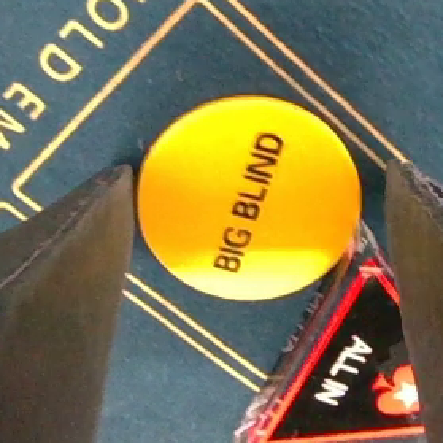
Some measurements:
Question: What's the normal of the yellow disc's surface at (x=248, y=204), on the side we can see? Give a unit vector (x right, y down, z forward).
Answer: [0.01, 0.49, -0.87]

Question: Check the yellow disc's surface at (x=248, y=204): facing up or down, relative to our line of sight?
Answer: Down.

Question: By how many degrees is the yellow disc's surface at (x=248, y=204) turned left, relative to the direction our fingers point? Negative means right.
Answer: -4

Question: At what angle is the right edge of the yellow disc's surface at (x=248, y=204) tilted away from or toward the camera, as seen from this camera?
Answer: Away from the camera by 3 degrees.

